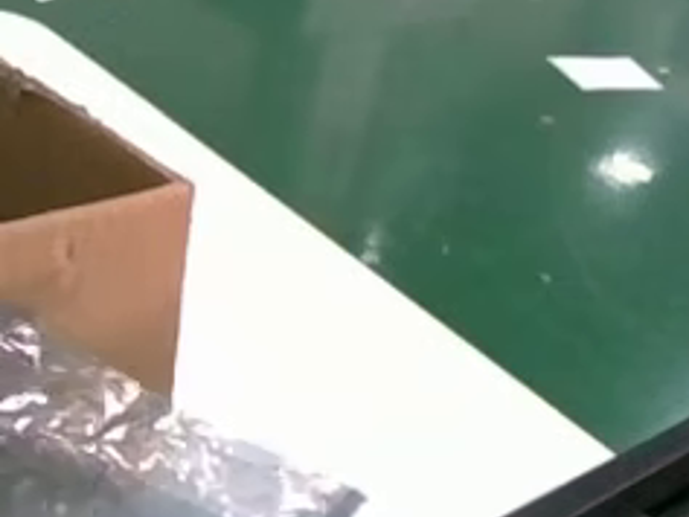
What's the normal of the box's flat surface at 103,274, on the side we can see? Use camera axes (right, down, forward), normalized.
[0.64, 0.47, -0.61]
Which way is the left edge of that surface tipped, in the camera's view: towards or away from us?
towards
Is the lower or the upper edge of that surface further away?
lower
